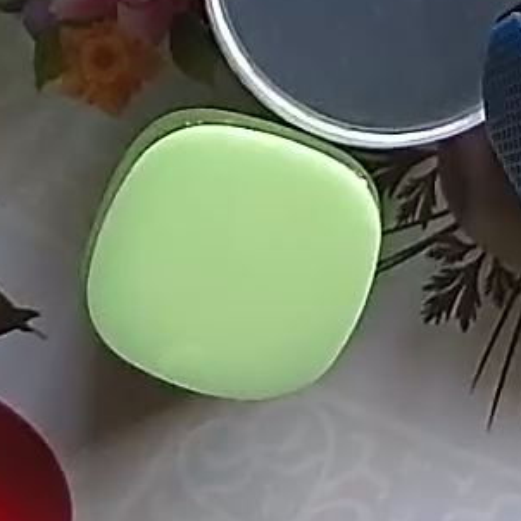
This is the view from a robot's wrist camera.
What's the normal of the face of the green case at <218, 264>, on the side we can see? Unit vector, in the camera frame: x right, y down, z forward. (0.04, 0.08, -1.00)
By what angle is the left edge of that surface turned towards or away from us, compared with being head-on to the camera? 0 deg.
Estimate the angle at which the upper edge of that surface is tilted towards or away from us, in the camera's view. 5 deg towards us.
